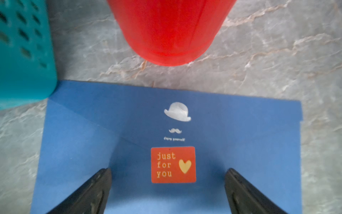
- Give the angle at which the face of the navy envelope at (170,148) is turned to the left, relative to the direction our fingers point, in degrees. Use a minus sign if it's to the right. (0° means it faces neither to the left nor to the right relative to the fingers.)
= -3
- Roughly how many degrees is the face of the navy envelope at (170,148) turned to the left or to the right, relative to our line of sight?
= 4 deg right
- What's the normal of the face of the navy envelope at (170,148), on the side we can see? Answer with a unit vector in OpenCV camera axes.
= x=0.06, y=-0.08, z=-1.00
